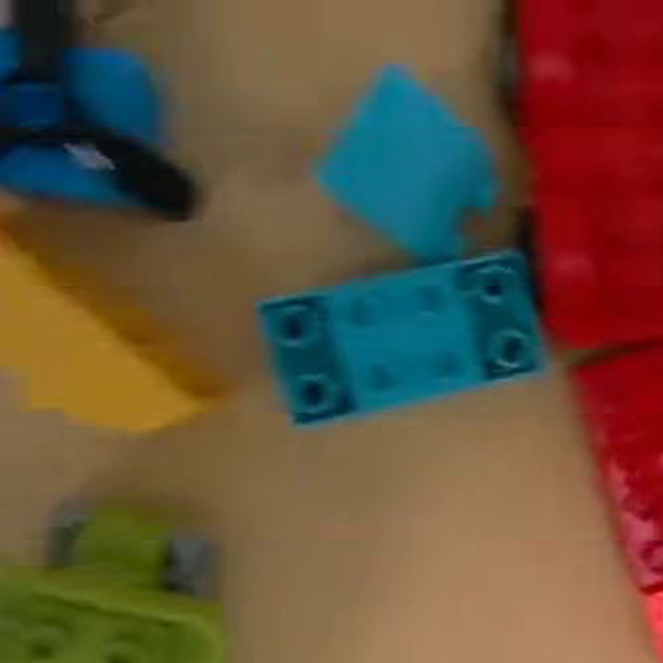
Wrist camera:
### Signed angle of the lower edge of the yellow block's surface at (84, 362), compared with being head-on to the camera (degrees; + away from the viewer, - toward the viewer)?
3

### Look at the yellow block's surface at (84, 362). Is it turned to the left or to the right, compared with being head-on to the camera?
Left.

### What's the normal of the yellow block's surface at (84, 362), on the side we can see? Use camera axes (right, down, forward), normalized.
[-0.13, 0.00, -0.99]

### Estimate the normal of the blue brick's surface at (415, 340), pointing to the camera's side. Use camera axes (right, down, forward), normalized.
[-0.11, 0.00, -0.99]

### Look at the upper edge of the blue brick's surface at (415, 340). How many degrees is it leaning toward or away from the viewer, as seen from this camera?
0 degrees.

